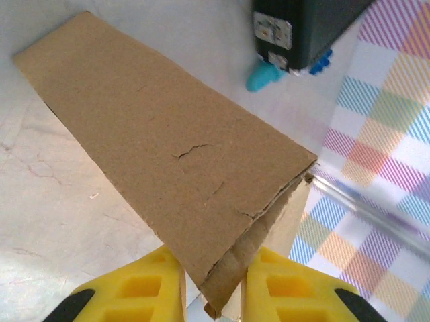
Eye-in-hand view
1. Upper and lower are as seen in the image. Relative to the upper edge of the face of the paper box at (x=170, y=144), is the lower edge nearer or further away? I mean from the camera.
Nearer.
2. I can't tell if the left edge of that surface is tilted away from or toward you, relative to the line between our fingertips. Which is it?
Away.
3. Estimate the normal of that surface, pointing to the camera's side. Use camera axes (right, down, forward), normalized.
(-0.16, -0.50, -0.85)
